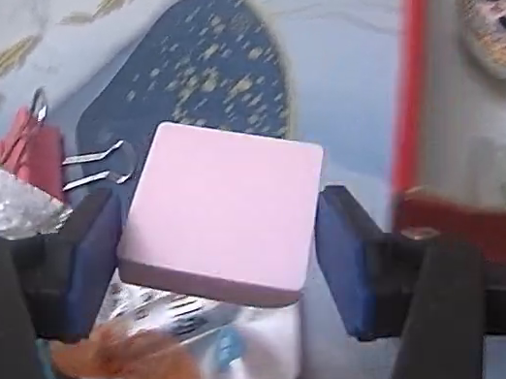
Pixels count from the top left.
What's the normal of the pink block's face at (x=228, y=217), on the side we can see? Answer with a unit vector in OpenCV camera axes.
x=0.08, y=-0.57, z=-0.82
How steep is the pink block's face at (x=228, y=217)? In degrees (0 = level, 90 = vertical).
13°.
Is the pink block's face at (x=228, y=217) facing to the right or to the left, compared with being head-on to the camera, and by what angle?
4° to the right.
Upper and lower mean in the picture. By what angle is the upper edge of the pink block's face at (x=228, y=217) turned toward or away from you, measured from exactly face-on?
33° away from me.
